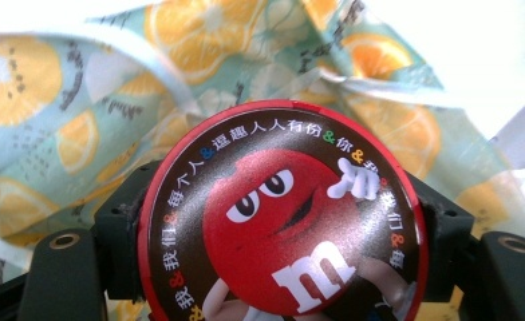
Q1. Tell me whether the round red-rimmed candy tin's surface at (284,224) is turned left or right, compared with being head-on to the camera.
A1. Right

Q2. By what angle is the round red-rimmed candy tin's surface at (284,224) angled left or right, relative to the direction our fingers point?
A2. 0°

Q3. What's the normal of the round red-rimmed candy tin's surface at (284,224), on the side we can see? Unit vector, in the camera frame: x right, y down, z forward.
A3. x=0.08, y=-0.12, z=-0.99

